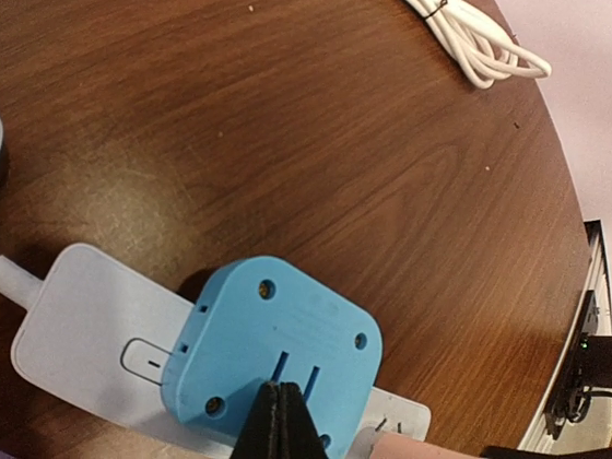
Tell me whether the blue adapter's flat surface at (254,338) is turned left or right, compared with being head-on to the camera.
Right
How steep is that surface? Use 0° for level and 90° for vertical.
2°
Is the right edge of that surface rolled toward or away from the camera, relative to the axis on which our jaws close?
Away
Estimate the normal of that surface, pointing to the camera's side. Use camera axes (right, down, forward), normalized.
(0.55, -0.13, -0.82)
